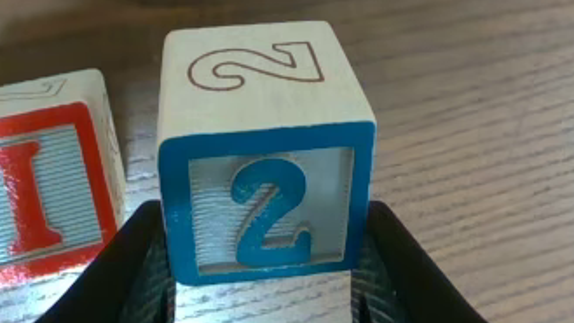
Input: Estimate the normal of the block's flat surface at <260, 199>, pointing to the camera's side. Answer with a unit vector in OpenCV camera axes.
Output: (0.12, 0.56, -0.82)
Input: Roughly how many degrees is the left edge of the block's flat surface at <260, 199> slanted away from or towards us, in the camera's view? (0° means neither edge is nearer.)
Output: 6 deg towards.
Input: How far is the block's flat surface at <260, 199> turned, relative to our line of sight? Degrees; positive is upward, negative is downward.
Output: -38
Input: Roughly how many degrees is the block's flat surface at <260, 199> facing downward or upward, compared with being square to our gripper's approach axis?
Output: 5 deg up.
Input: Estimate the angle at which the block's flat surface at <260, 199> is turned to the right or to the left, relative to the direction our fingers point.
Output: 5 deg right.
